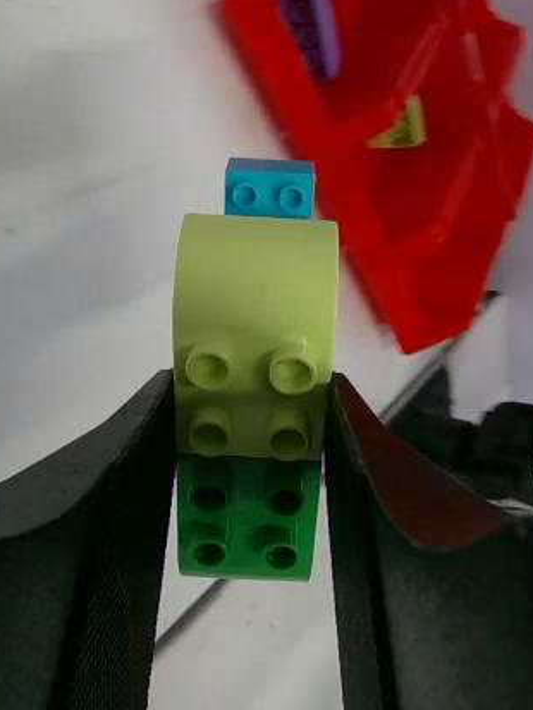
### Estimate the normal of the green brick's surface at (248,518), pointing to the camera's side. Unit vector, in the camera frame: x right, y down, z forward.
[0.02, 0.37, -0.93]

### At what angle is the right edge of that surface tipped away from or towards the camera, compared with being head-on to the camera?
0°

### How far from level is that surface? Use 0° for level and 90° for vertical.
52°

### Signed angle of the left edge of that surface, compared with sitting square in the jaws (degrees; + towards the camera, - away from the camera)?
3

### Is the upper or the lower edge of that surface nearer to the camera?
Upper

